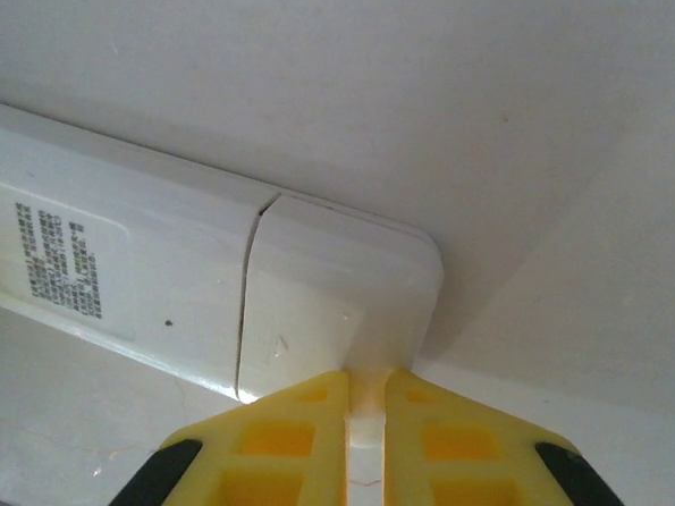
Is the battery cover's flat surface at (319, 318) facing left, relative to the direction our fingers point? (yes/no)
yes

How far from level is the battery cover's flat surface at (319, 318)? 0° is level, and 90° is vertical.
6°

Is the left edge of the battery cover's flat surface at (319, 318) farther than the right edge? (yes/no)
yes

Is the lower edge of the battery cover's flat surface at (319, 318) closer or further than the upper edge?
further

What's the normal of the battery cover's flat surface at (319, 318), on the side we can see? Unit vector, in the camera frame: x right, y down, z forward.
(-0.24, 0.47, -0.85)

